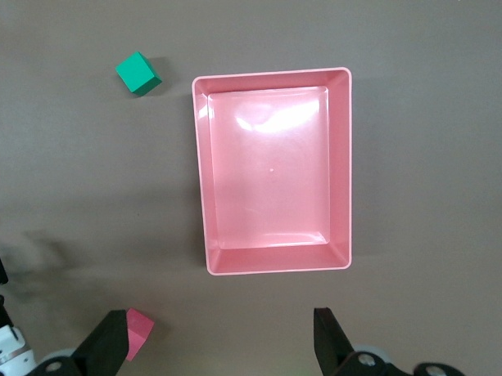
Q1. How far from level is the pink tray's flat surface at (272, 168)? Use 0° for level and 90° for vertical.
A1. 1°.

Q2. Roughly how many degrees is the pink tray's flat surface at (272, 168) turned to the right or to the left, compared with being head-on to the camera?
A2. Right by 4°.

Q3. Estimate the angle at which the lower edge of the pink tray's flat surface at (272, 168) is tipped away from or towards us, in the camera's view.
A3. Away by 6°.

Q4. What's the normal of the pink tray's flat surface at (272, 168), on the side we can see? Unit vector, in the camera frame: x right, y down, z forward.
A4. (0.00, 0.16, -0.99)

